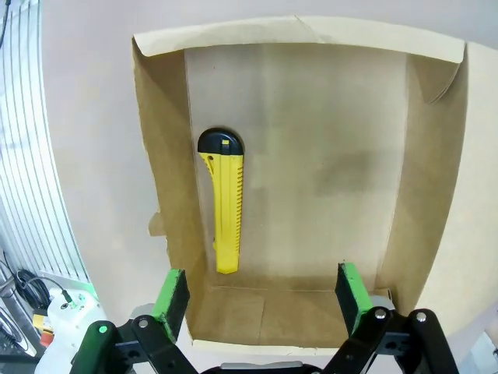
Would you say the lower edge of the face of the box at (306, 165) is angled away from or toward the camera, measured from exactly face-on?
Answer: away
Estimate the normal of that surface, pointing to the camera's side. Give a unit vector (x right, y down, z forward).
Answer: x=-0.14, y=0.37, z=-0.92
